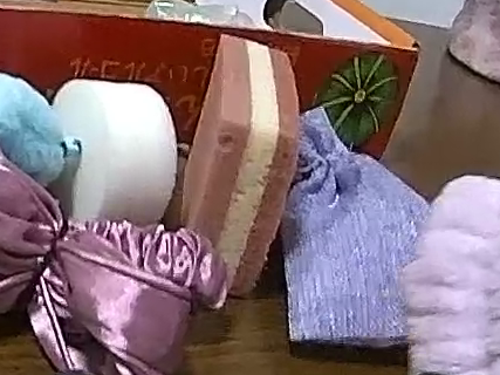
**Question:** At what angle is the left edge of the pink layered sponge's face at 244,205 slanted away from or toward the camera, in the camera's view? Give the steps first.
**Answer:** Normal (right, down, forward): x=0.08, y=0.45, z=-0.89
Result: Toward by 5°

